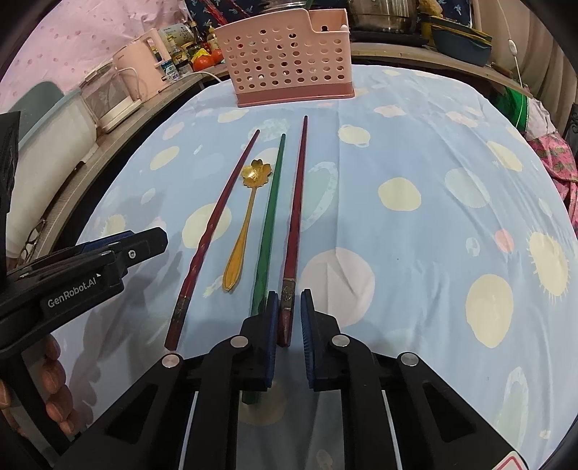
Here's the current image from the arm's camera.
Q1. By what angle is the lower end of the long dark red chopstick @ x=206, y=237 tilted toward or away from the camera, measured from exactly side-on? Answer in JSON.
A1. {"direction": "toward", "degrees": 34}

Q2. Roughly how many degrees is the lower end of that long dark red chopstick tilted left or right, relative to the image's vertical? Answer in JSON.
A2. {"direction": "left", "degrees": 22}

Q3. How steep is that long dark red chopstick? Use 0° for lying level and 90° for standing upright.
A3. 0 degrees

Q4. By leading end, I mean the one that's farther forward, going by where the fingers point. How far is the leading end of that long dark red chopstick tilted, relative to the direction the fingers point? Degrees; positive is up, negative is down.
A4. 45

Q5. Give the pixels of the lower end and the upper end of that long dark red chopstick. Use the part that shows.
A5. x=169, y=350 and x=259, y=130

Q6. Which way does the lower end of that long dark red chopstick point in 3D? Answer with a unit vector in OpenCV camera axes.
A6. [-0.18, 0.83, -0.53]

